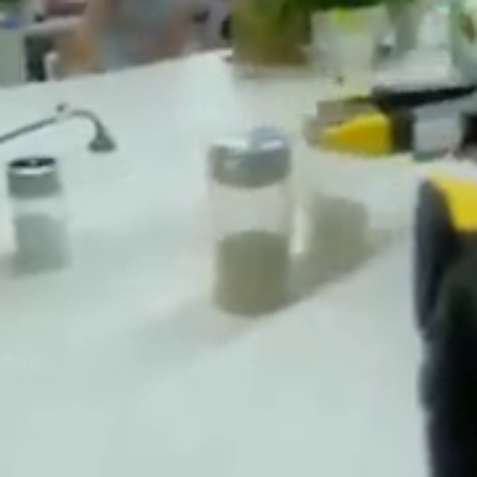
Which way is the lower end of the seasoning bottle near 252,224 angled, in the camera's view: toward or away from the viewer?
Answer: Away from the viewer
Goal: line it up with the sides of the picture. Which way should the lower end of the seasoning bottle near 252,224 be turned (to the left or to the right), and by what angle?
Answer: Turn it to the left by 3°
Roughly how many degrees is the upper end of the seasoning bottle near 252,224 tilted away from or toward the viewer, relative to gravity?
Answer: Toward the viewer by 1°
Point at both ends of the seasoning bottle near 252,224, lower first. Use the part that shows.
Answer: 256,315 and 246,133
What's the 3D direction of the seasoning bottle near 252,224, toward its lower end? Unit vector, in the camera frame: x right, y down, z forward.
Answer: x=0.07, y=0.87, z=0.48
